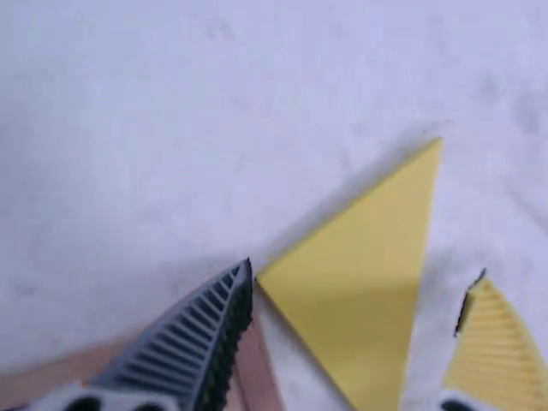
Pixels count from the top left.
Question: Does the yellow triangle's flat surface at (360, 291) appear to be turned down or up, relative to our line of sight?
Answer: down

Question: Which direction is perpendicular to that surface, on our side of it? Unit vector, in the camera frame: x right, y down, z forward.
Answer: (-0.01, 0.10, -1.00)

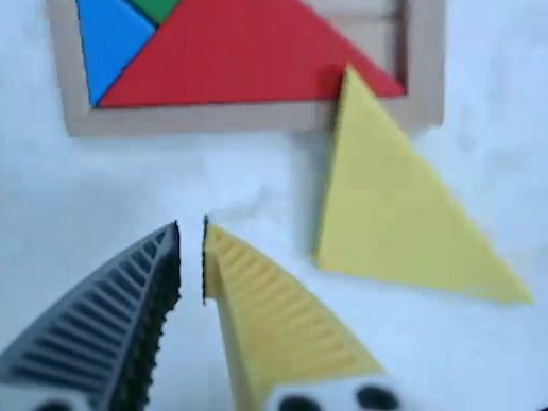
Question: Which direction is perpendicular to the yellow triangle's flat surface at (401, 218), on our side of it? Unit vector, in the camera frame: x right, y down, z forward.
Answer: (-0.06, 0.33, -0.94)

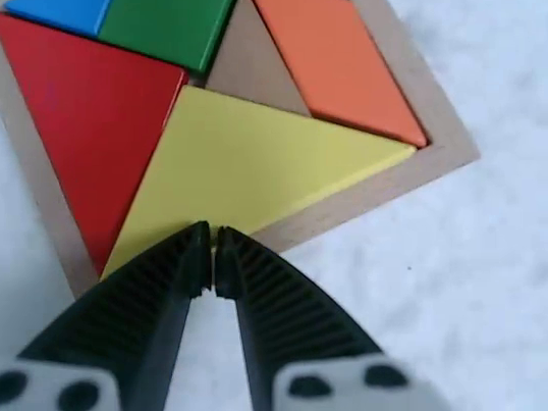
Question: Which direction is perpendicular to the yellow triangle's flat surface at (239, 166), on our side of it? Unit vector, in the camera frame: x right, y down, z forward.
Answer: (-0.01, -0.04, -1.00)

